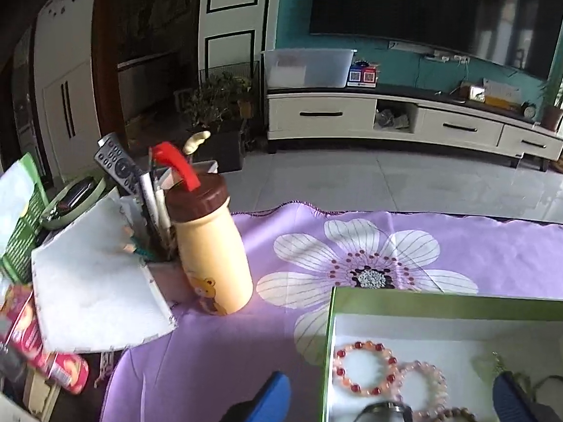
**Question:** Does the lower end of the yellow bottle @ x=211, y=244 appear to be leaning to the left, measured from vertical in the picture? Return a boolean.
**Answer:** False

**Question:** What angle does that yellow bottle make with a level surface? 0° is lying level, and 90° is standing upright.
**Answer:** 84°.

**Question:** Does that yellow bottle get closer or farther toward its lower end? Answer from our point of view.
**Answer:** Farther.

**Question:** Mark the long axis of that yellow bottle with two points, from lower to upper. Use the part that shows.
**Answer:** x=233, y=312 and x=194, y=176

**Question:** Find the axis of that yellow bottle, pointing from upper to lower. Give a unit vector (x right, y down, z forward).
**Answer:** (0.12, 0.88, 0.46)

